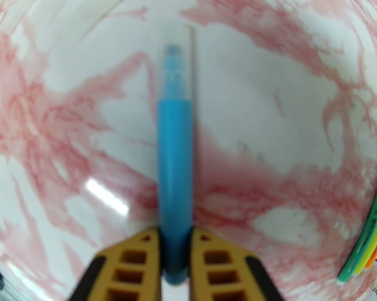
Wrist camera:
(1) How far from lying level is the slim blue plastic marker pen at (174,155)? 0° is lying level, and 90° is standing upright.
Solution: 7°
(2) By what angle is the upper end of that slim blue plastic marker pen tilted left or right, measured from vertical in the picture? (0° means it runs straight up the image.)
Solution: 0°
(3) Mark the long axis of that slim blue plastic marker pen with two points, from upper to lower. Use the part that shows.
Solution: (175,23) and (174,284)
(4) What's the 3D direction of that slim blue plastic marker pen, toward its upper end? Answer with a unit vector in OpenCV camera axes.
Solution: [0.00, -1.00, 0.01]
